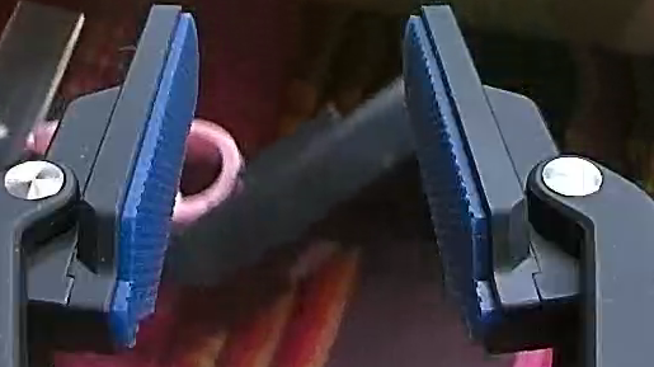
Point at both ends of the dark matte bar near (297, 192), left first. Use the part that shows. (165, 277) and (424, 100)
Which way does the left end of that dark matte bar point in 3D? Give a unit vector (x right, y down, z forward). [-0.80, 0.58, -0.14]
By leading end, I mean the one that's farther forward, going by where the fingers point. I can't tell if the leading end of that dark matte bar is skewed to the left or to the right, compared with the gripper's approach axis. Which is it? right
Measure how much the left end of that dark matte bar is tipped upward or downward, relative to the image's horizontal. 34° down
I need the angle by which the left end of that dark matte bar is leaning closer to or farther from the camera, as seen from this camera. 6° closer
